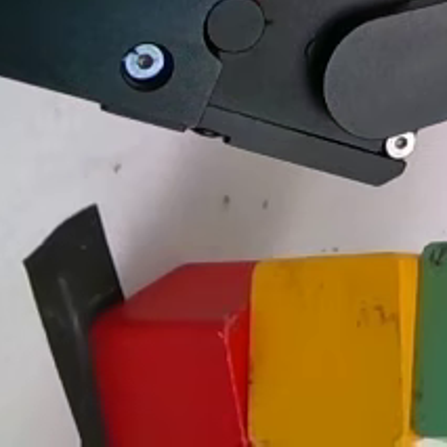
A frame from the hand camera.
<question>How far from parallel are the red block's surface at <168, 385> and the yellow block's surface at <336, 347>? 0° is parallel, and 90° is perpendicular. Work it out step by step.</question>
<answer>Normal (right, down, forward): x=-0.49, y=0.33, z=-0.80
Other normal: x=-0.56, y=0.03, z=-0.83
Result: 18 degrees</answer>
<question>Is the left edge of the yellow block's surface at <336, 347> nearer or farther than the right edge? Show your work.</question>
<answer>Normal (right, down, forward): x=-0.56, y=0.03, z=-0.83
Result: Farther</answer>
